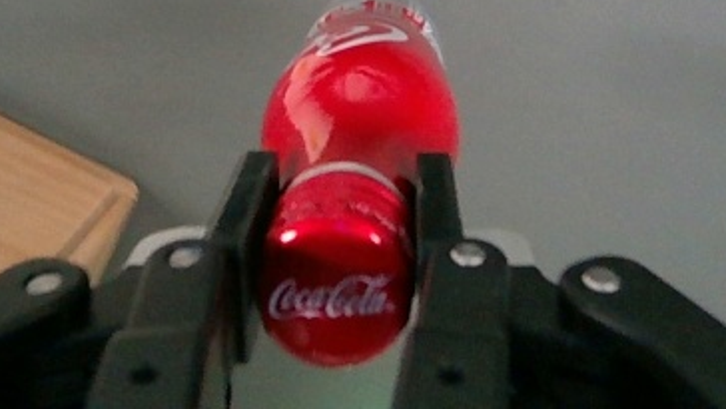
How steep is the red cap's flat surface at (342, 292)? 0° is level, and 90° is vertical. 4°.
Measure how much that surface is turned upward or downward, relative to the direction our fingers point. Down by 4°.
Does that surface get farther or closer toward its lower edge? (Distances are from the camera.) Farther.
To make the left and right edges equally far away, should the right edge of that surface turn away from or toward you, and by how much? Turn it away from me by 2°.
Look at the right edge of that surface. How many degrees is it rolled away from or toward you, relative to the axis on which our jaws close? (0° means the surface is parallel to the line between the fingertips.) Away by 1°.
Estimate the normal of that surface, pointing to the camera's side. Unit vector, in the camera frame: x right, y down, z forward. [-0.01, 0.52, -0.86]
